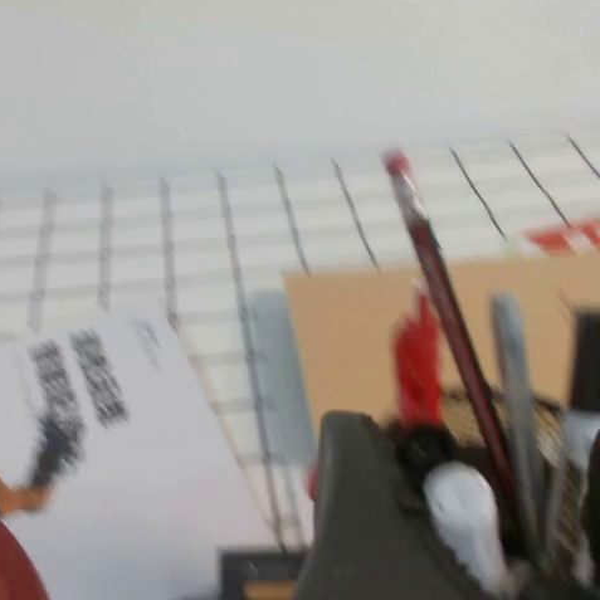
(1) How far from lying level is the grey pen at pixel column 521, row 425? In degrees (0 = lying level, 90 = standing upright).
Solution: 49°
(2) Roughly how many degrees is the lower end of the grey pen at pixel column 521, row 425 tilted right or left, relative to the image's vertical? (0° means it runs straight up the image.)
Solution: right by 7°
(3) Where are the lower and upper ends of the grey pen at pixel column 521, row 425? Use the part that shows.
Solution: column 537, row 566 and column 505, row 293
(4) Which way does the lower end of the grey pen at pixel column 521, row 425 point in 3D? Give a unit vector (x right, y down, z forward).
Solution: (0.12, 0.99, 0.02)
